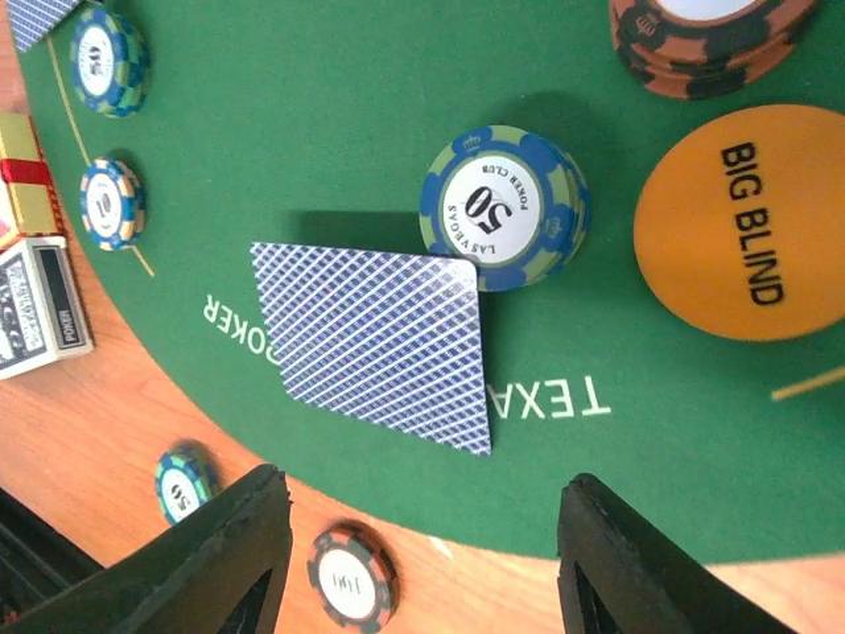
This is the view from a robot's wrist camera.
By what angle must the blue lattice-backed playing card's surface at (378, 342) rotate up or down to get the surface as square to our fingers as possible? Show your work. Normal (right, down, forward): [-0.52, 0.40, -0.76]
Fingers: [0.02, -0.43, 0.90]
Result: Turn it 2° up
